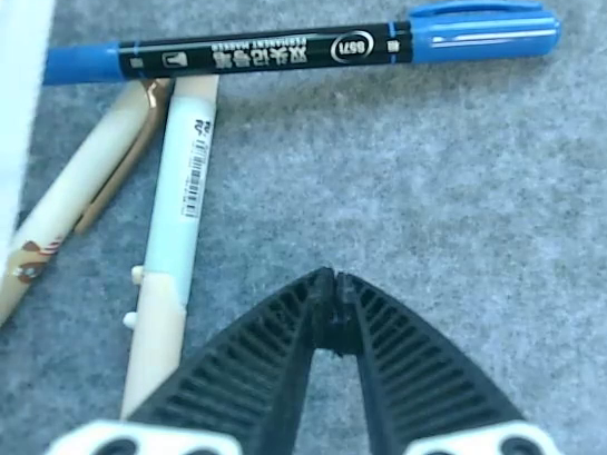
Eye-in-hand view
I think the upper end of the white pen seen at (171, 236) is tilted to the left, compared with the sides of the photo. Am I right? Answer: No.
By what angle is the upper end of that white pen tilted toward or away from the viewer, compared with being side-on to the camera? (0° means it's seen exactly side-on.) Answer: 0 deg.
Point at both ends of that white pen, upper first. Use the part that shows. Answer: (196, 71) and (144, 417)
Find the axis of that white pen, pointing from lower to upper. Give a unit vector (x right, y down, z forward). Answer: (0.11, -0.99, 0.05)
